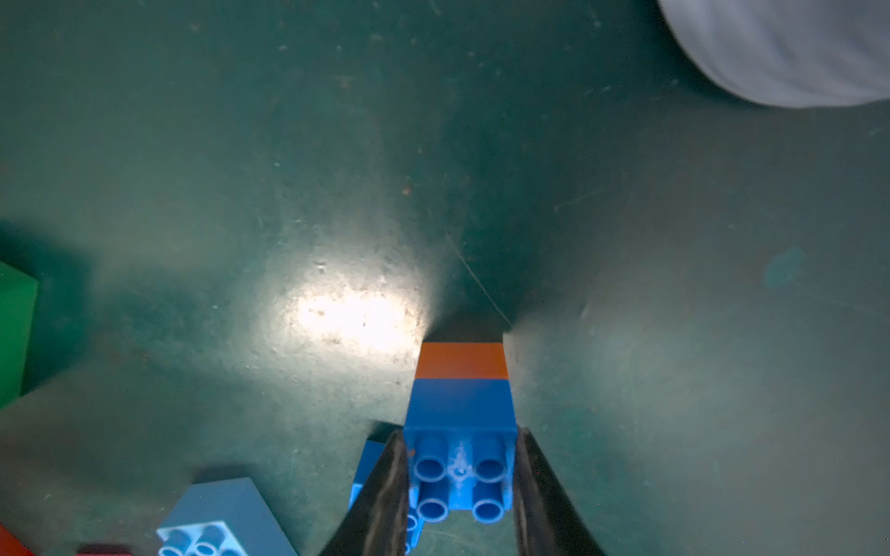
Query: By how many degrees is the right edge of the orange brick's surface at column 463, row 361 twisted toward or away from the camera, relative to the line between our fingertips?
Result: 0°
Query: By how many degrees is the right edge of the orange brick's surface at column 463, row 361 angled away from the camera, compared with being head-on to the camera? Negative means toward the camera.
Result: 2
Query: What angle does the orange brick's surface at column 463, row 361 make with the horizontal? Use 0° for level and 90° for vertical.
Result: 88°
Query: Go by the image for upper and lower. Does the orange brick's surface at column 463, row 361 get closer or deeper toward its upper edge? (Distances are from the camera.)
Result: deeper
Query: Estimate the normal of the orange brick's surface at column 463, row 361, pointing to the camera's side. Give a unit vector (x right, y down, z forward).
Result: [-0.01, -0.91, -0.42]
